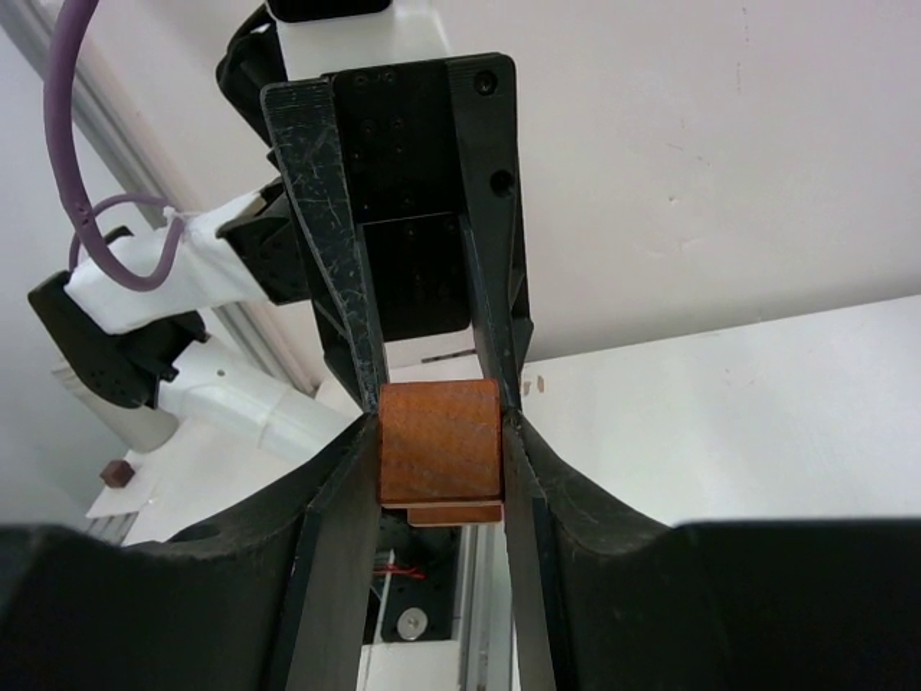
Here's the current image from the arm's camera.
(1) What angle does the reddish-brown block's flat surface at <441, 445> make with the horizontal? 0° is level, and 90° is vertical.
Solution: 33°
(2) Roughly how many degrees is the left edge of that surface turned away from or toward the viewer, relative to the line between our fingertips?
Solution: 2° away
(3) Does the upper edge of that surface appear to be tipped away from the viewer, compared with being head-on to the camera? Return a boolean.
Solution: true
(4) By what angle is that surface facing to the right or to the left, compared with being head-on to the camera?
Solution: 5° left
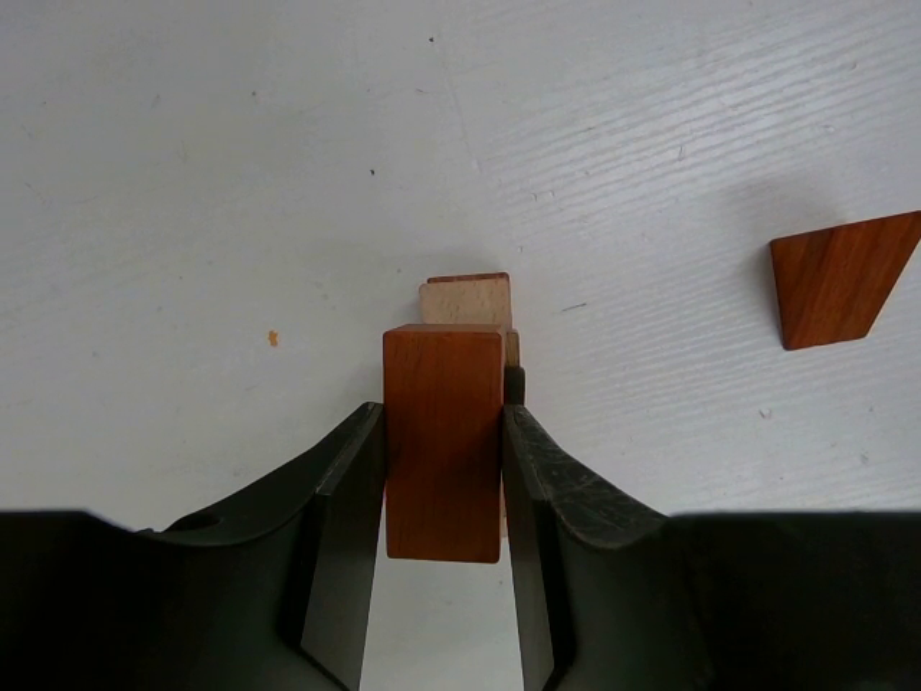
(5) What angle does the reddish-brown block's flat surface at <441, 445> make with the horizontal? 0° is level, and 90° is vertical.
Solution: 3°
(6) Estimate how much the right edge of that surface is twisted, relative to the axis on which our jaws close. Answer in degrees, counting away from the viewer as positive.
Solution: -6
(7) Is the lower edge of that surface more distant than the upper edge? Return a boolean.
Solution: true
